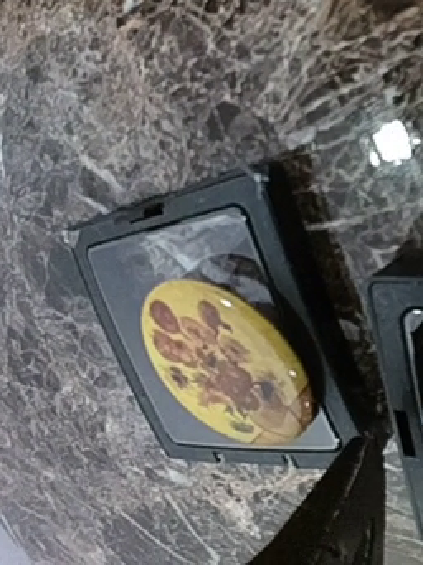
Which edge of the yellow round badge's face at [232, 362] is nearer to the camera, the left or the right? the right edge
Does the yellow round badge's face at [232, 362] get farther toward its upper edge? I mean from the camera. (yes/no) no
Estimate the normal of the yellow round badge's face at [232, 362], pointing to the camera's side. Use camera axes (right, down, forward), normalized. x=-0.58, y=0.47, z=-0.66
